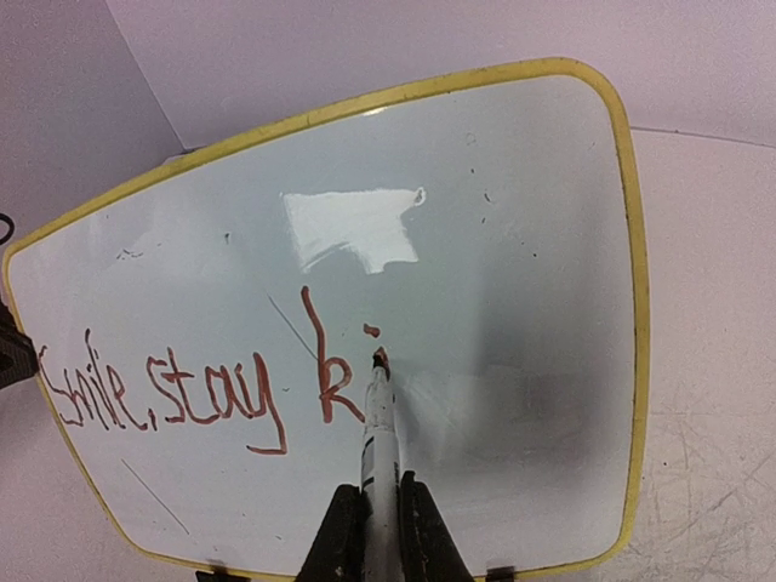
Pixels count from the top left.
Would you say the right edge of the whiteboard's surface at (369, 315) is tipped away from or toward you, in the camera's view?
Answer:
Toward
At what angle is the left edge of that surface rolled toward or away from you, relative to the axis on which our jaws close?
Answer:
Away by 10°
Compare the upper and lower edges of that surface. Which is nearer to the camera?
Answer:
Upper
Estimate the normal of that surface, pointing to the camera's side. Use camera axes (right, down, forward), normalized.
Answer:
[-0.16, 0.27, -0.95]
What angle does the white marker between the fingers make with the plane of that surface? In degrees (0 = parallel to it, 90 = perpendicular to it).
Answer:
79°
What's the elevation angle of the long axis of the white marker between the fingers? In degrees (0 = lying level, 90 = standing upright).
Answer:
33°
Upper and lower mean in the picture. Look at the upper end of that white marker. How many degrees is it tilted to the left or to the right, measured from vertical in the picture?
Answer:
Left by 2°
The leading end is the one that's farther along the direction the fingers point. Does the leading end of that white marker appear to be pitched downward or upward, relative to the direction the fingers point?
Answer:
Down
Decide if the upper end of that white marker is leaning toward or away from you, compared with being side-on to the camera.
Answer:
Away
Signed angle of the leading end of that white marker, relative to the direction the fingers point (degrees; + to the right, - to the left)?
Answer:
-1
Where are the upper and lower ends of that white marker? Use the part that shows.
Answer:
(378, 348) and (384, 581)
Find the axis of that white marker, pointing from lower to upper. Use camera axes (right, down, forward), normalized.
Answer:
[-0.03, -0.25, 0.97]
